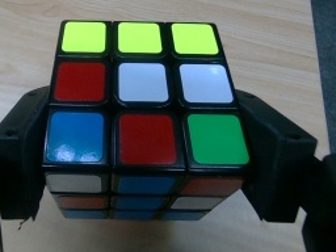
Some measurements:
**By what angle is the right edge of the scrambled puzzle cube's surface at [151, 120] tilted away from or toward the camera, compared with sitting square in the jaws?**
0°

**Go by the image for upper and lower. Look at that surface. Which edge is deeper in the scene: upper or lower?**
upper

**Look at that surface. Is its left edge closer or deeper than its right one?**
closer

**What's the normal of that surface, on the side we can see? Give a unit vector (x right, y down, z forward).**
(0.19, -0.43, -0.88)

